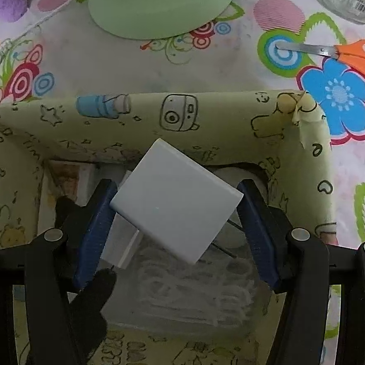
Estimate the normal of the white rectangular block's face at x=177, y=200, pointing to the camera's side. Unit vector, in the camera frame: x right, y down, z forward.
[-0.04, -0.08, -1.00]
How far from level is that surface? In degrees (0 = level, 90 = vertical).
4°.
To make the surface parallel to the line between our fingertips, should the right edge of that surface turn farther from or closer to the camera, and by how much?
Turn it farther from the camera by 4°.
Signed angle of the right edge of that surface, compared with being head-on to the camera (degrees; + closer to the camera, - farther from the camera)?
3
